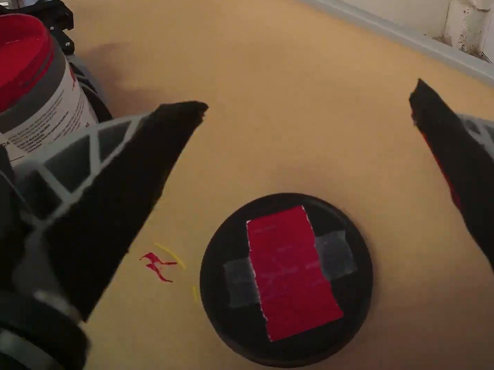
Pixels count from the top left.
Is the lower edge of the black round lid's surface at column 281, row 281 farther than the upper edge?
No
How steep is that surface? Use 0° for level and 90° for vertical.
2 degrees
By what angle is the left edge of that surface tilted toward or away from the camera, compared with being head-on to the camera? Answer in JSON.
{"direction": "away", "degrees": 5}
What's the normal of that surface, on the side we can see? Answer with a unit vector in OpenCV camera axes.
x=-0.15, y=-0.50, z=-0.85
